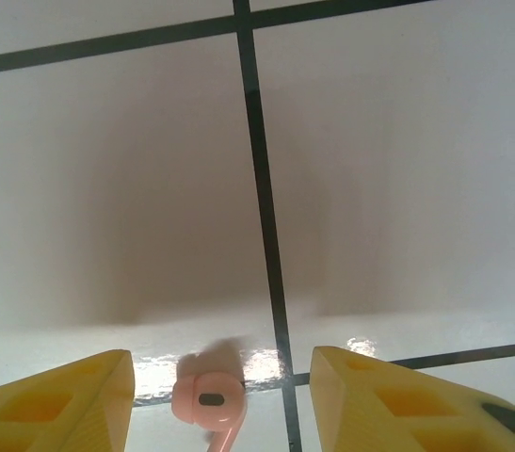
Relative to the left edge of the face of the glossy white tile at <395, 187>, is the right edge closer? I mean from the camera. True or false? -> false
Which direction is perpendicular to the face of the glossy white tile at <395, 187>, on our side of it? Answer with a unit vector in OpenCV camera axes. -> [0.11, 0.21, -0.97]
